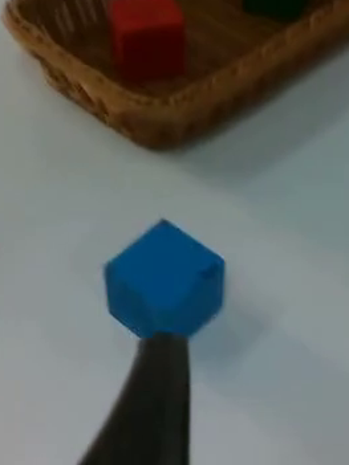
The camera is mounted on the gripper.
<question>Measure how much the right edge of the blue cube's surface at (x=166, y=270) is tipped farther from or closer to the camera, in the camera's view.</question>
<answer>2 deg closer</answer>
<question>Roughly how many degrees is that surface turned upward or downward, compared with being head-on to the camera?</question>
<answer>38 deg up</answer>
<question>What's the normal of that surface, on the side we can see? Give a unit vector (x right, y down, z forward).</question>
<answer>(-0.02, -0.66, -0.75)</answer>
